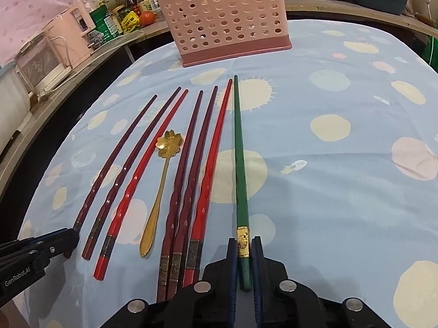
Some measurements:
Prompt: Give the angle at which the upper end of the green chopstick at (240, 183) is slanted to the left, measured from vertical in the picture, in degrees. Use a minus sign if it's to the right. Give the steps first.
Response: Ends: upper (235, 75); lower (246, 292)
Result: 3

